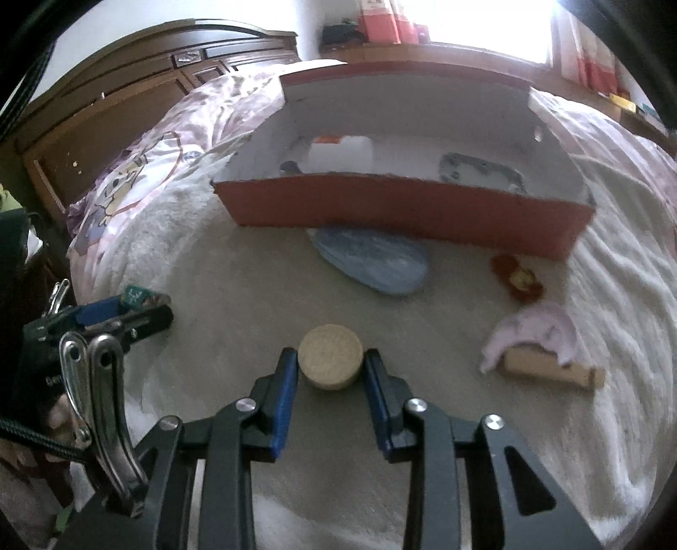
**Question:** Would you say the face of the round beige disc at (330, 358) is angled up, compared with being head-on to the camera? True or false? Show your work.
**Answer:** Normal (right, down, forward): [-0.04, -0.58, -0.81]
Result: true

